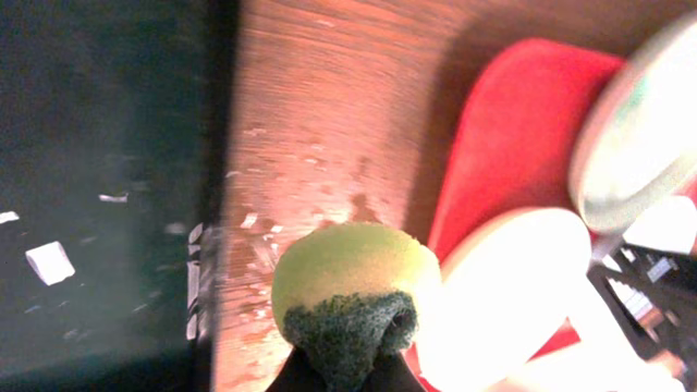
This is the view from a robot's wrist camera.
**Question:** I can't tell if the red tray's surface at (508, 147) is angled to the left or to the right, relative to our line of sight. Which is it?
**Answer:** Right

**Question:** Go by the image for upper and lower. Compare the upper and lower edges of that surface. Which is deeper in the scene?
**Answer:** Lower

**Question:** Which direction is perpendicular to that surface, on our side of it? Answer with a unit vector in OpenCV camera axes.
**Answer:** [0.41, 0.40, -0.82]

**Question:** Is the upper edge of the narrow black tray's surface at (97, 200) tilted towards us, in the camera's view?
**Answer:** Yes

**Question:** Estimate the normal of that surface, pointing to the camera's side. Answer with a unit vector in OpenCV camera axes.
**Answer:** [0.41, 0.39, -0.82]

